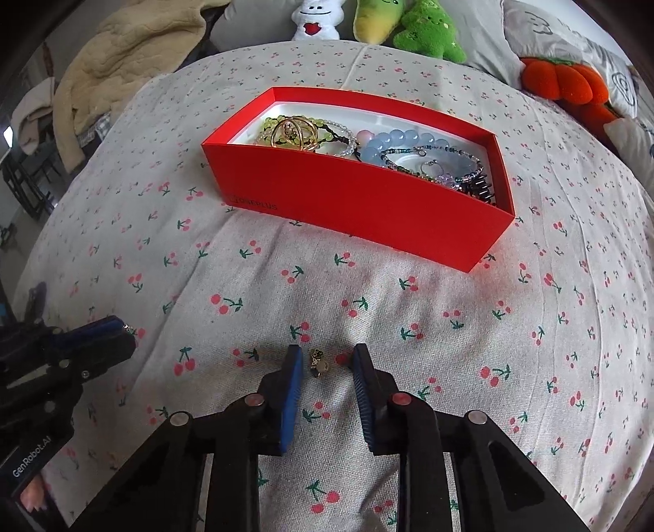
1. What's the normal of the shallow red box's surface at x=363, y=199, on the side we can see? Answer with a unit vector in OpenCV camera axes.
x=-0.35, y=0.80, z=-0.48
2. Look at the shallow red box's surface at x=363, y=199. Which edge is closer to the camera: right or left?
the right edge
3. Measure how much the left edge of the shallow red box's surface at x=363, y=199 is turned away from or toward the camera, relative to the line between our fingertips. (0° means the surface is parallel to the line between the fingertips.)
20° away from the camera
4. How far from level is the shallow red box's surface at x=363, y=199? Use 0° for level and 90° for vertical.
88°
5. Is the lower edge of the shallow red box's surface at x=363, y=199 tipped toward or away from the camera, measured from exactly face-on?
away from the camera
